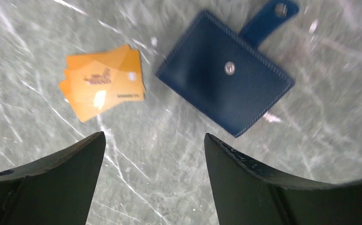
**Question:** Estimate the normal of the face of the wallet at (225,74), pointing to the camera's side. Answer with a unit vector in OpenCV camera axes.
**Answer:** [-0.13, 0.29, -0.95]

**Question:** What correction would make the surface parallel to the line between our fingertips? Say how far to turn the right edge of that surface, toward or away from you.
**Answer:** turn it 12° away from me

